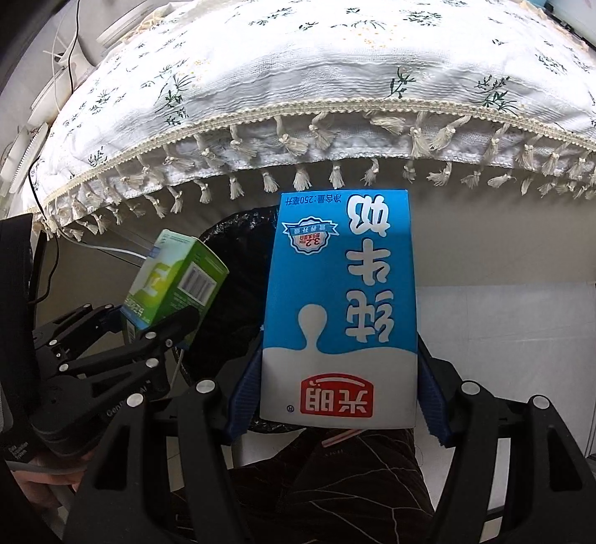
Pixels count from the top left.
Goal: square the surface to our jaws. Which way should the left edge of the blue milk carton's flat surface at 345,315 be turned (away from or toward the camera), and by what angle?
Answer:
Turn it 5 degrees toward the camera
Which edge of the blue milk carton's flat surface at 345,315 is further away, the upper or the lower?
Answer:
Upper
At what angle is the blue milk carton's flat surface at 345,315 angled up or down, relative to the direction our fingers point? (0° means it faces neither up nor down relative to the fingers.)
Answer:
34 degrees up
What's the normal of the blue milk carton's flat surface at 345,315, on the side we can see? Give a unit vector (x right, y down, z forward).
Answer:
[-0.24, -0.34, -0.91]
